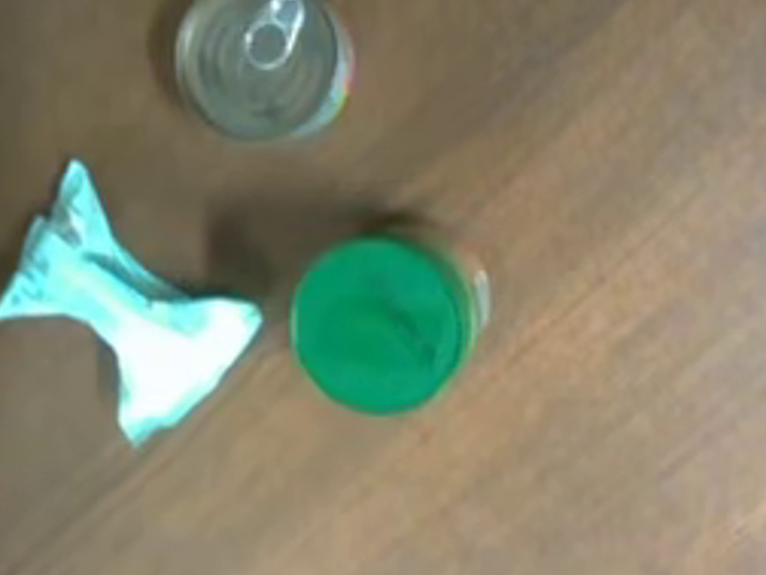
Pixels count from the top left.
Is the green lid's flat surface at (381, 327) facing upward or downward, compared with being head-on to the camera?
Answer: down
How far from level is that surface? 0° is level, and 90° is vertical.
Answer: 1°
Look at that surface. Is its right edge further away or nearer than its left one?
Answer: nearer
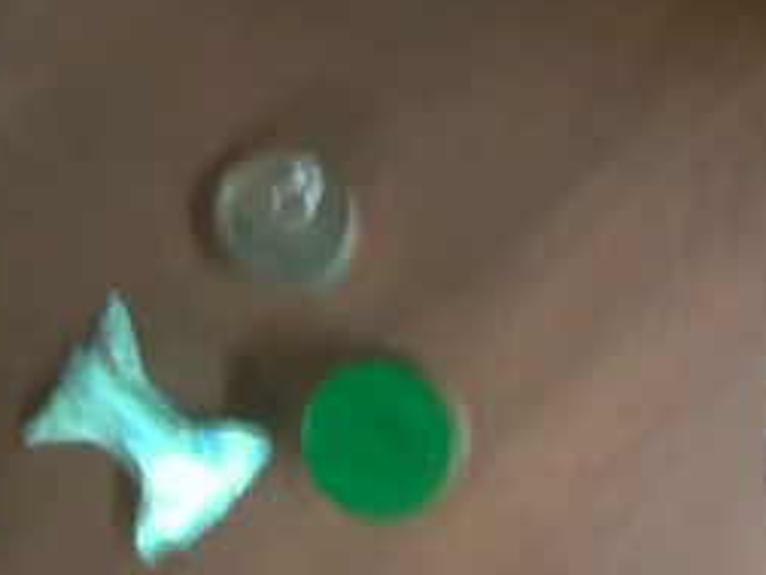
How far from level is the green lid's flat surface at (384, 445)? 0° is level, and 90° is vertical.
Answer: 0°
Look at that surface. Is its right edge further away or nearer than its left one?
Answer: nearer
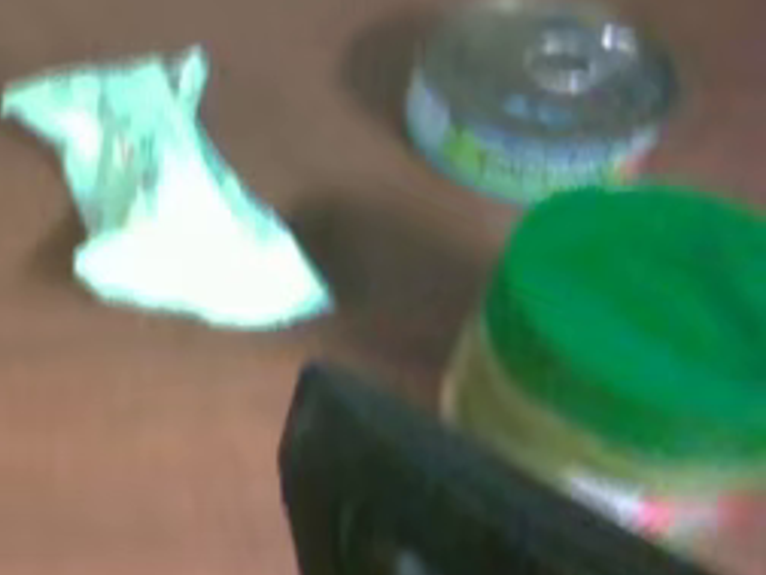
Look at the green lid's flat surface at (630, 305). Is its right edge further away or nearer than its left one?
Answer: further away
